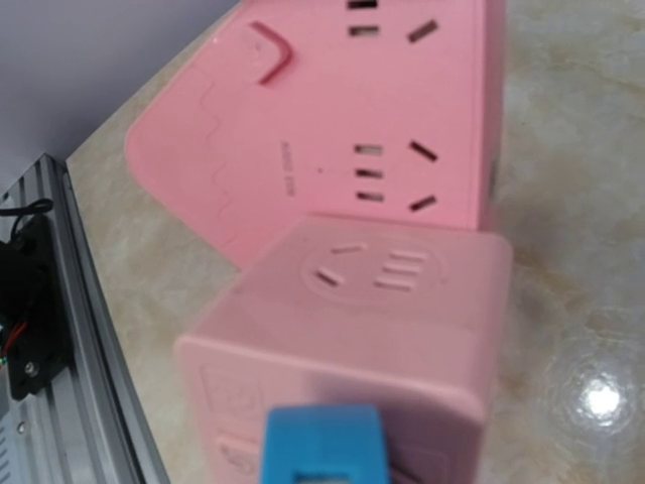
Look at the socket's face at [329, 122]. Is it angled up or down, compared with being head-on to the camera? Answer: Down
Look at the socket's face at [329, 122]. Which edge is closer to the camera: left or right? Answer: Right
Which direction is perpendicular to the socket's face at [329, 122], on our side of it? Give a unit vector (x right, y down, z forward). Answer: x=-0.43, y=0.42, z=-0.80
